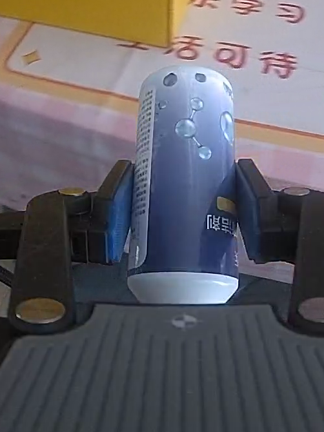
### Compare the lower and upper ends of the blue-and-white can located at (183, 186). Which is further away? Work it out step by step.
Ends: upper (188, 65); lower (176, 306)
Axis, lower to upper (right, down, forward): (0.07, -0.94, 0.33)
Result: upper

